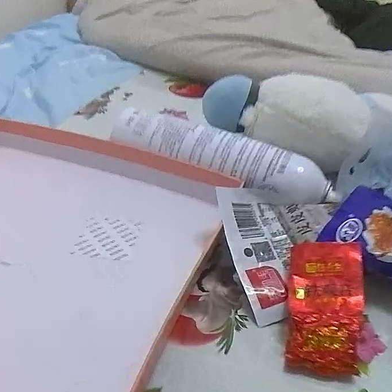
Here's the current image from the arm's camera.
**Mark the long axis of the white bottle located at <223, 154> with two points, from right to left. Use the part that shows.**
<330, 193> and <115, 122>

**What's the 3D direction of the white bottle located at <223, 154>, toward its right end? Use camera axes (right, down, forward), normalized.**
(0.91, 0.33, -0.24)

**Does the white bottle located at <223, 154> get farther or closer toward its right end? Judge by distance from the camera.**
closer

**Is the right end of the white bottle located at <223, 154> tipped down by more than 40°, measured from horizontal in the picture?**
no

